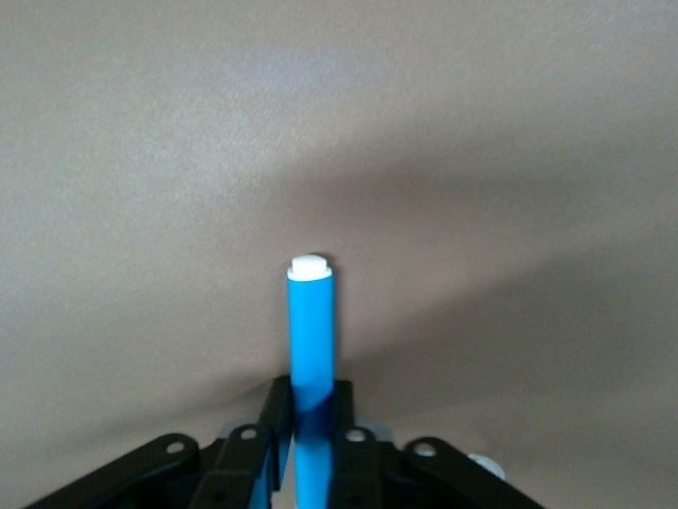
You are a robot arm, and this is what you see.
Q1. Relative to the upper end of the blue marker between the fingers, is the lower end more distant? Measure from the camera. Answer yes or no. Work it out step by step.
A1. Ends: lower 313,508; upper 311,255
Axis, upper to lower (right, down, forward): x=-0.01, y=0.98, z=0.19
Result: Yes

